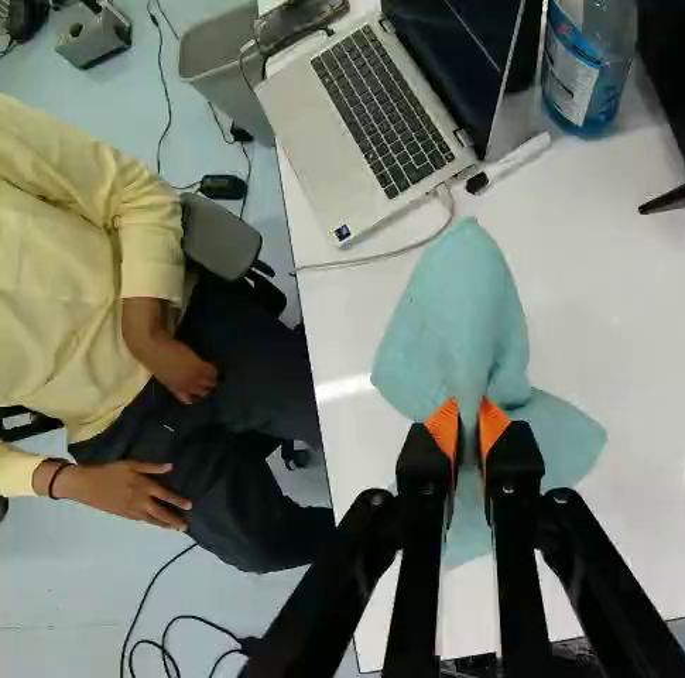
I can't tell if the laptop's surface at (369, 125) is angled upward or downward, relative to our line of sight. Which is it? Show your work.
Normal (right, down, forward): [-0.47, -0.19, -0.86]
Result: Upward.
